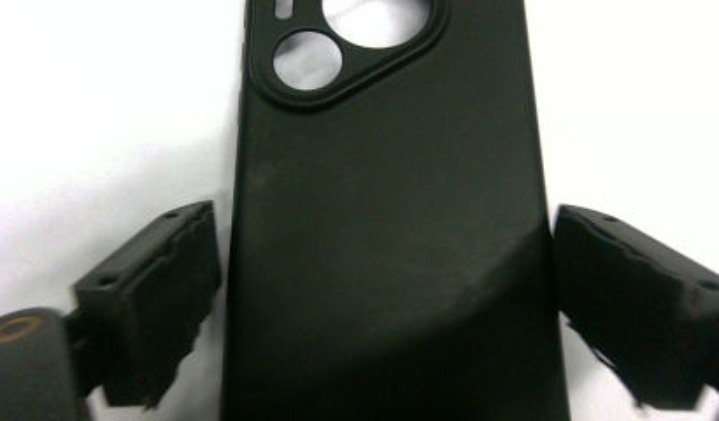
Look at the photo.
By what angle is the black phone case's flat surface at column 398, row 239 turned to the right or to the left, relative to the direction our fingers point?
0°
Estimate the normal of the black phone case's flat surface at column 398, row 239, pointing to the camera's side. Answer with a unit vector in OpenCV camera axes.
(0.03, -0.17, -0.99)
